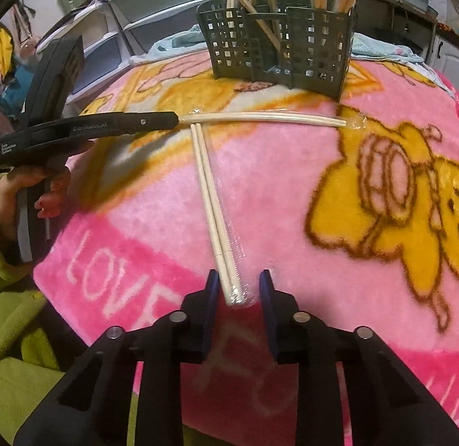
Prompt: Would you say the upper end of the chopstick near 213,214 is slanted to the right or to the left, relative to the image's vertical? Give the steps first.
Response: Ends: upper 195,123; lower 235,304
Result: left

